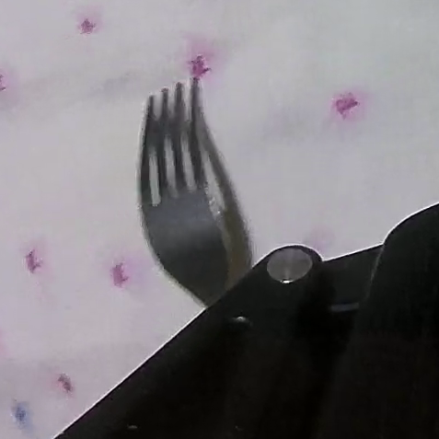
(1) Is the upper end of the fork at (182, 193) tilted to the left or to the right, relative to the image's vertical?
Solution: To the left.
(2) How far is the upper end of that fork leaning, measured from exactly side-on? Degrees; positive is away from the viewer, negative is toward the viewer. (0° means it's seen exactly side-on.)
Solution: 15
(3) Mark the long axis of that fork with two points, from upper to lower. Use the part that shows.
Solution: (170, 78) and (204, 305)
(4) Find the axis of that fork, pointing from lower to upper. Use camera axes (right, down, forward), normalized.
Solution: [-0.13, -0.97, 0.20]
